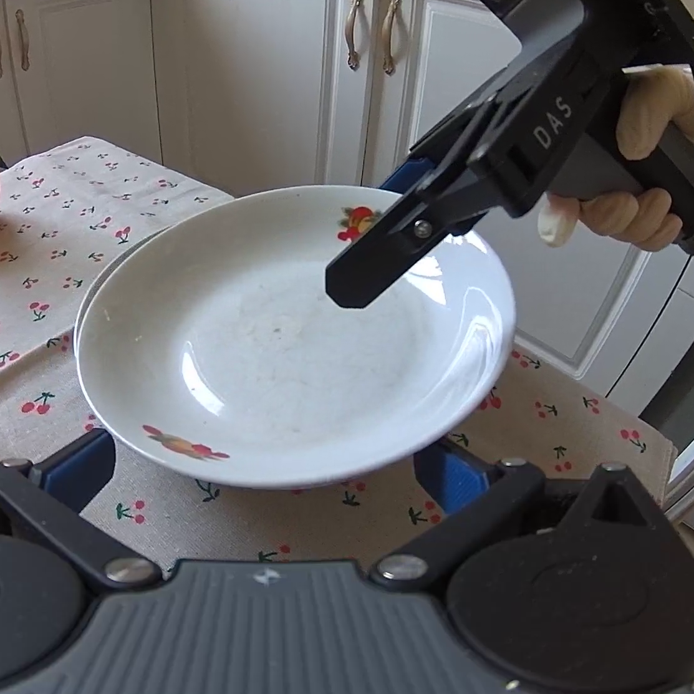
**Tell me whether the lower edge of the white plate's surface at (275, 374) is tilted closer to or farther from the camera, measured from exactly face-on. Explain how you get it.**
Normal (right, down, forward): [0.09, -0.70, -0.71]
Result: Closer

